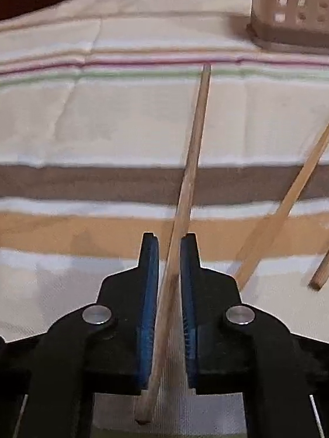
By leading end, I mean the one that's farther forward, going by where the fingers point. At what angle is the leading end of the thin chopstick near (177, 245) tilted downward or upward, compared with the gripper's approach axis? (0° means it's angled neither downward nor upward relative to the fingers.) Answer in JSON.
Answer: {"direction": "up", "degrees": 28}
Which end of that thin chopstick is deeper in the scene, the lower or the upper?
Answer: the upper end
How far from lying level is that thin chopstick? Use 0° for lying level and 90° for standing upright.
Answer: 0 degrees
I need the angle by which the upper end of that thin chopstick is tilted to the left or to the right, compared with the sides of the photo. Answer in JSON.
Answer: {"direction": "right", "degrees": 10}
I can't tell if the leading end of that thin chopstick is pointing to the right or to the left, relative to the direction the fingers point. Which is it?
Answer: right
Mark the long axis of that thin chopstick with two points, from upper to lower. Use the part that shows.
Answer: (206, 64) and (144, 423)
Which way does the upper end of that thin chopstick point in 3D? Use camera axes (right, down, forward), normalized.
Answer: [0.16, -0.79, 0.59]
